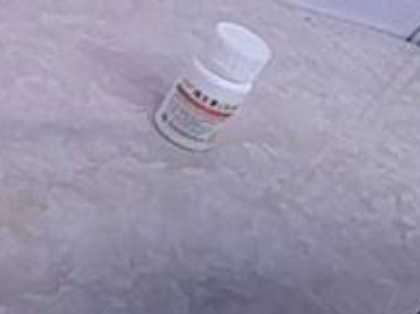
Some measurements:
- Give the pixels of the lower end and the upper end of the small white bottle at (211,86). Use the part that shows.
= (171,142) and (253,32)
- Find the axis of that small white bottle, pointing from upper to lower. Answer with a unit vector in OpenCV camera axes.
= (-0.53, 0.74, 0.42)
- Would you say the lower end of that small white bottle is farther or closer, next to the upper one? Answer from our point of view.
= Farther.
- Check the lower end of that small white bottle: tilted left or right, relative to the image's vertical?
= Left.
